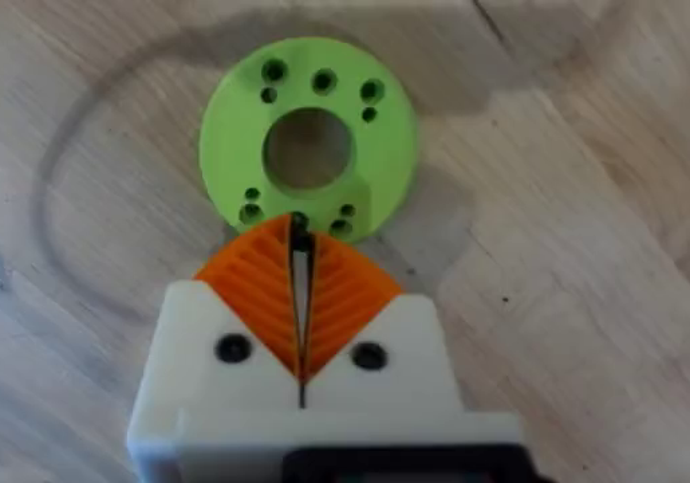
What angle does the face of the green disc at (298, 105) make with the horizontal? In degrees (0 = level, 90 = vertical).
1 degree.
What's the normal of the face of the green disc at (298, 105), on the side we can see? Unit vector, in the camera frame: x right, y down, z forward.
(0.12, 0.34, -0.93)
